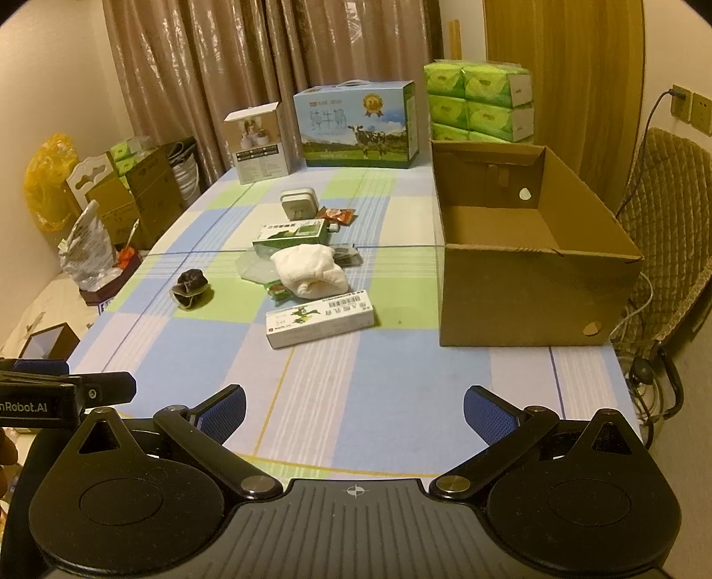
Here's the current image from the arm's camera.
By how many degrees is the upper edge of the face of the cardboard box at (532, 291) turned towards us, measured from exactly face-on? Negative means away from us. 42
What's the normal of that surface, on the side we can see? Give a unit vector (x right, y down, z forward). (-0.15, 0.65, -0.74)
